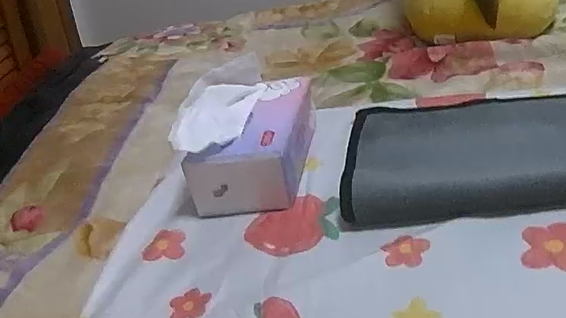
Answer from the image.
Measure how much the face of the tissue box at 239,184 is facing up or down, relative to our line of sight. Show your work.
Normal (right, down, forward): (-0.18, 0.46, -0.87)
Result: 31 degrees down

